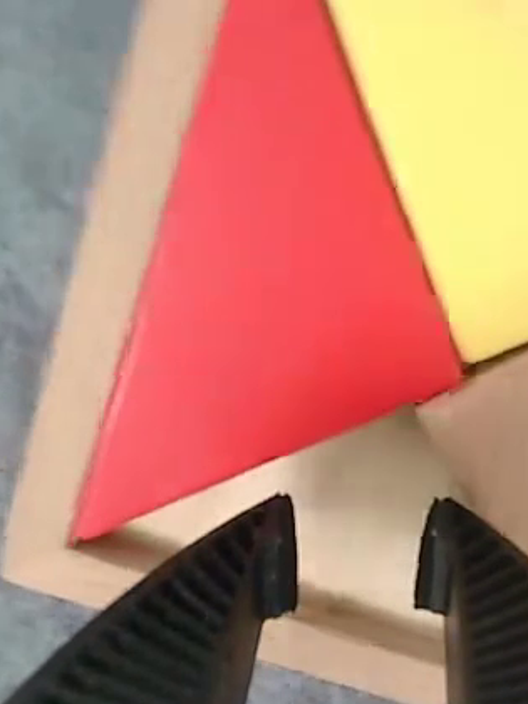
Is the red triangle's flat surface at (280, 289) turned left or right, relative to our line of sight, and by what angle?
5° left
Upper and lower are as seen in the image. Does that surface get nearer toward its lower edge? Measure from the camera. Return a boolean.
False
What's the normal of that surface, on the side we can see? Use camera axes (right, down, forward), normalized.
[-0.10, 0.29, -0.95]
